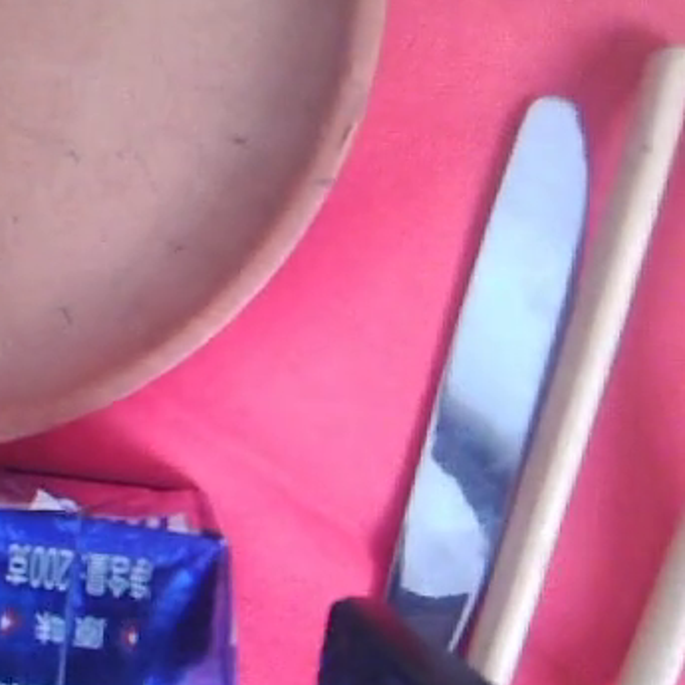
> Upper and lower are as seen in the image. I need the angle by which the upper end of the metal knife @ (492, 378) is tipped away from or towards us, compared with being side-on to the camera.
Away from us by 3°.
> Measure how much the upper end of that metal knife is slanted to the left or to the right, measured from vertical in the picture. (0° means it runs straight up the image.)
To the right by 15°.
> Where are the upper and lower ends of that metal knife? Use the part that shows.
(570, 99) and (420, 640)
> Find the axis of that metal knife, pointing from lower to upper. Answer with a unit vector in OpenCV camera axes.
[0.24, -0.97, 0.05]
